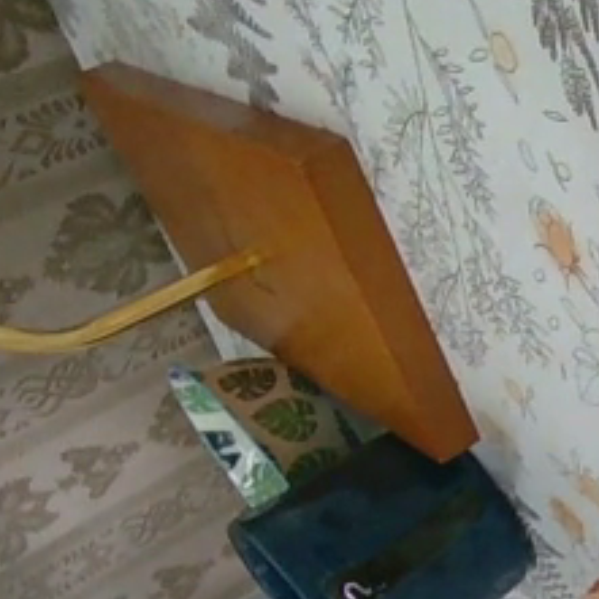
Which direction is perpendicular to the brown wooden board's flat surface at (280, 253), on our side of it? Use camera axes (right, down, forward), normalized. [-0.83, 0.49, -0.26]
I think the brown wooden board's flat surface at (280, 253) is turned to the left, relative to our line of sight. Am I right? Yes
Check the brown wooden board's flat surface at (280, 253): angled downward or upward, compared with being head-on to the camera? Down
